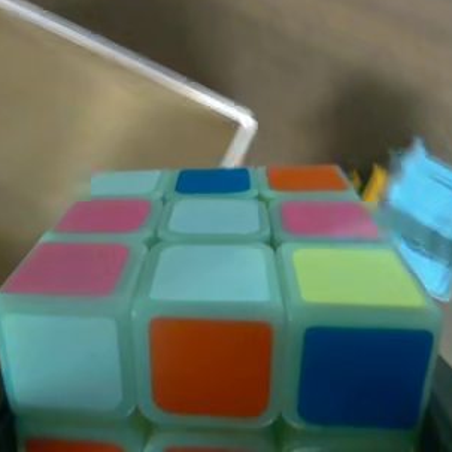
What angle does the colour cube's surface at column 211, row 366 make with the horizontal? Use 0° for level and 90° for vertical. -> 22 degrees
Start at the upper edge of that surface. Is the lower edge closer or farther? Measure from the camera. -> farther
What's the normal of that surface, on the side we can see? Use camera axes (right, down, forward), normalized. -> x=0.02, y=0.42, z=-0.91
